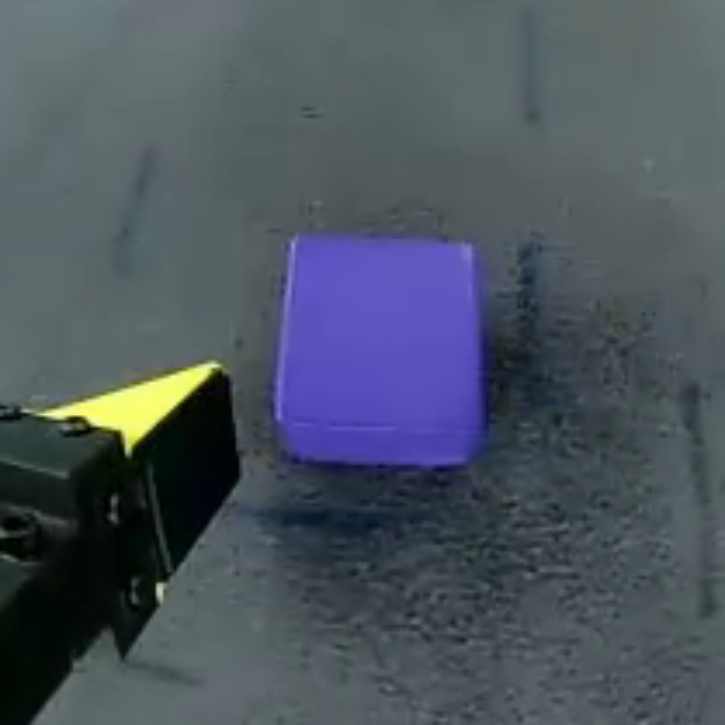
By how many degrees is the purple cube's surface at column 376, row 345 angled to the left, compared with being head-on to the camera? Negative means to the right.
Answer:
1
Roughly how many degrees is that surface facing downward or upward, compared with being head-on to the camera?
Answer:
Up by 13 degrees.
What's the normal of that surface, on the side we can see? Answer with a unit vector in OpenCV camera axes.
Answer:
(-0.04, -0.21, -0.98)
